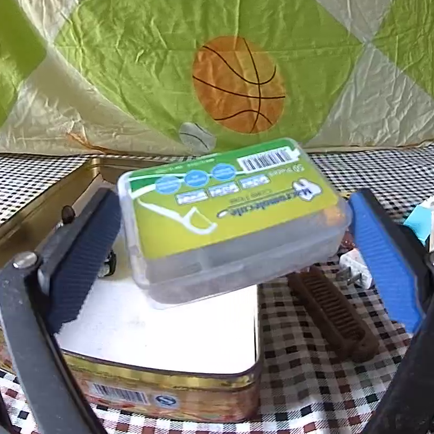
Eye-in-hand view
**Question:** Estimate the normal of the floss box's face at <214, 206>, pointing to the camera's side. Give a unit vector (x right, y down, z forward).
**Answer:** x=-0.06, y=-0.52, z=-0.85

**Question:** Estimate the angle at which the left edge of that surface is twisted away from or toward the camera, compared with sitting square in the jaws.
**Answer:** 2 degrees away

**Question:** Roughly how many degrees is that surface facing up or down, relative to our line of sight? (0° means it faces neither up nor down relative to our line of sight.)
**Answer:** 33 degrees up

